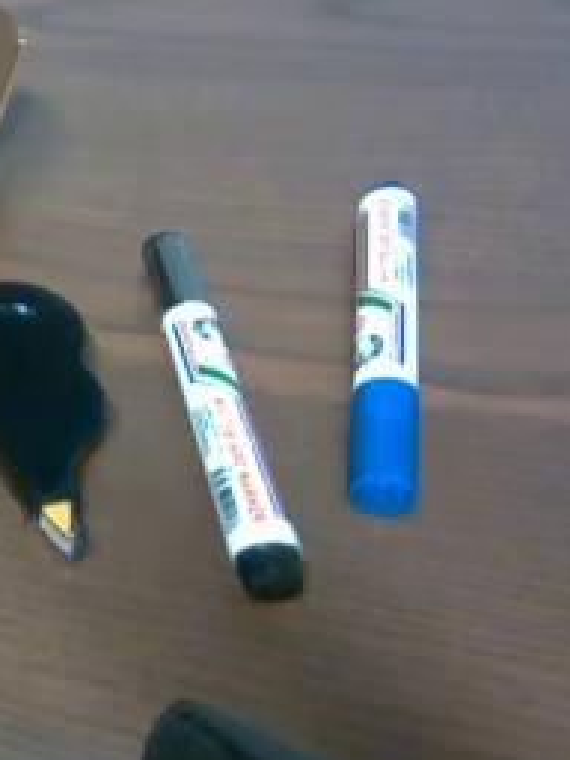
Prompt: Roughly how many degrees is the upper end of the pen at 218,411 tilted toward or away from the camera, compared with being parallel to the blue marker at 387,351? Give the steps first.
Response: Ends: upper 161,232; lower 276,598
Axis, lower to upper (right, down, forward): [-0.24, -0.69, 0.68]
Other ends: upper 388,184; lower 385,515
Other axis, lower to upper: [0.05, -0.70, 0.72]
Result: Toward the camera by 1°.

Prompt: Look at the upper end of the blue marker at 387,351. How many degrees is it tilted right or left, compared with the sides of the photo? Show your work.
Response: Ends: upper 388,184; lower 385,515
Result: Right by 1°.

